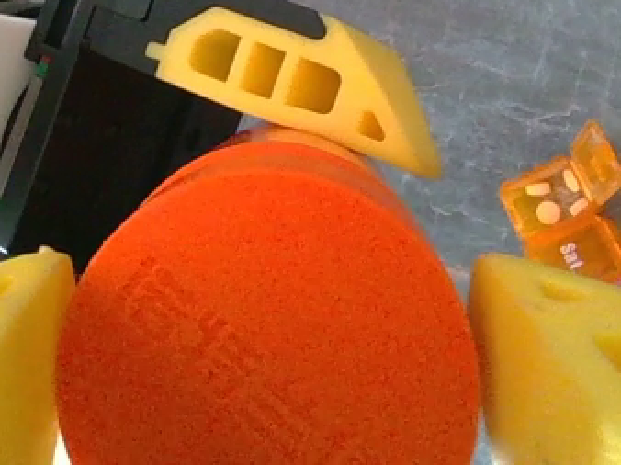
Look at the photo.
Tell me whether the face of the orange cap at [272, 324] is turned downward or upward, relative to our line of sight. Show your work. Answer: Normal (right, down, forward): [0.01, 0.21, -0.98]
Result: Downward.
